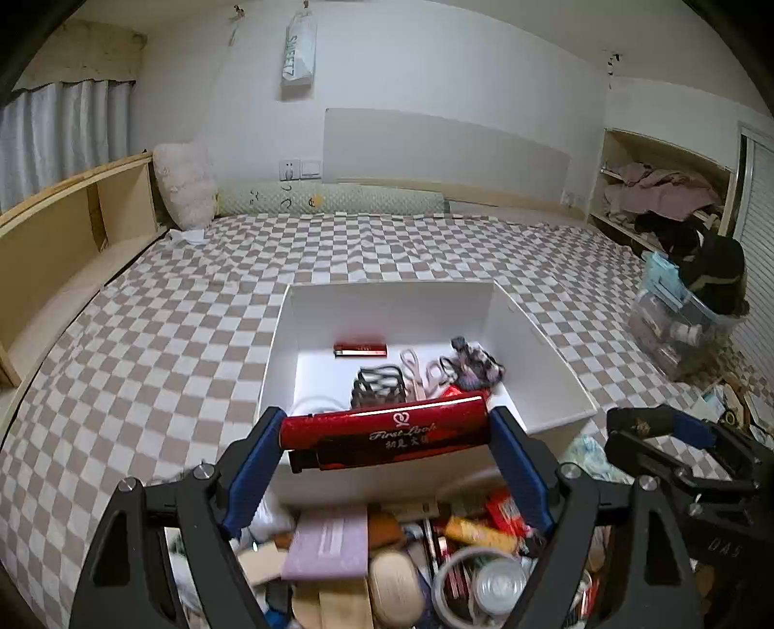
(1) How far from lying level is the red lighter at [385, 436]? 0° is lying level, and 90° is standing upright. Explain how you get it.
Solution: Ends: right [488, 417]; left [280, 447]
Axis, left to right (right, down, forward): x=0.99, y=-0.13, z=0.06
Up: x=0.08, y=-0.81, z=-0.58
Result: 9 degrees
